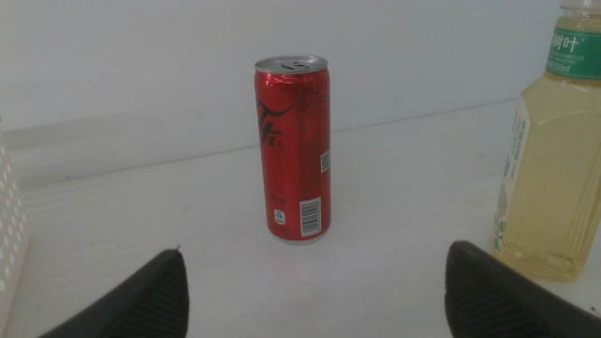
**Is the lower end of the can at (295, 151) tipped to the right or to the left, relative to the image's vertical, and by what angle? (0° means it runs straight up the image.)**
4 deg right

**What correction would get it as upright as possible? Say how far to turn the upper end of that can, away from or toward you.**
Turn it 1 deg away from me

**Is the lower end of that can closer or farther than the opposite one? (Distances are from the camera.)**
Farther

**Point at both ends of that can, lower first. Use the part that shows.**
(300, 244) and (289, 56)

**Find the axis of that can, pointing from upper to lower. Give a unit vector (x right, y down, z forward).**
[0.05, 0.87, 0.48]

